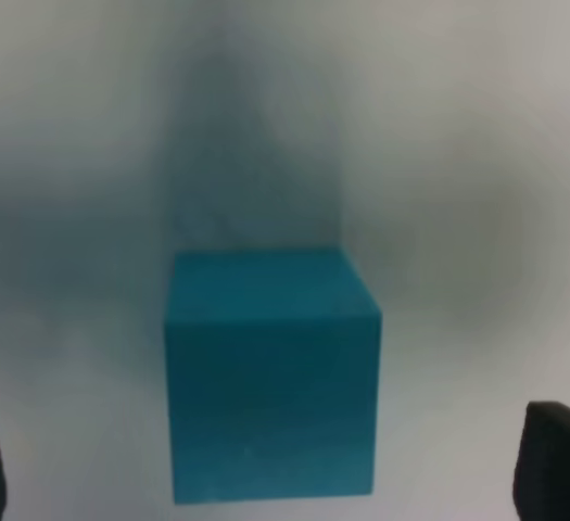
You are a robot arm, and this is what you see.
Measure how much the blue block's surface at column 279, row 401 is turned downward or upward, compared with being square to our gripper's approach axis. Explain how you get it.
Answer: Normal (right, down, forward): [0.09, 0.30, -0.95]
Fingers: [-0.05, -0.39, 0.92]
Result: 5° upward
